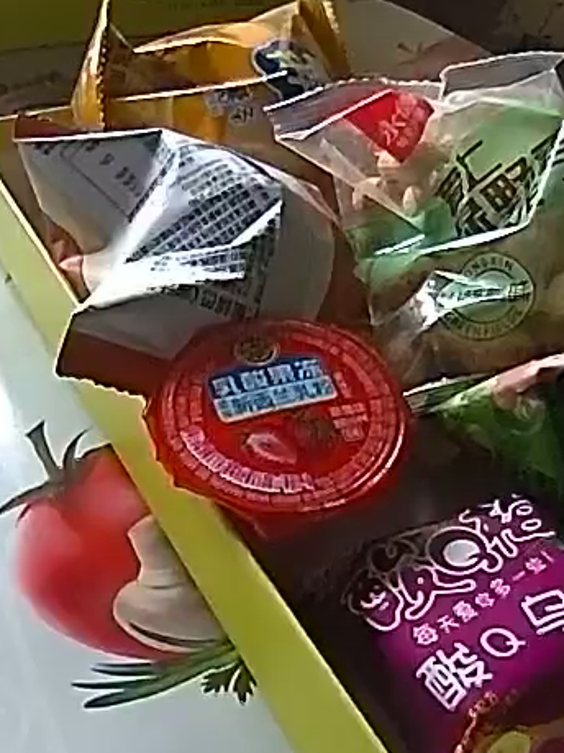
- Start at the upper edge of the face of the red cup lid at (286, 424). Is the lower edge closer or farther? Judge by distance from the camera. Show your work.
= Normal (right, down, forward): x=0.07, y=-0.64, z=-0.76
Result: closer
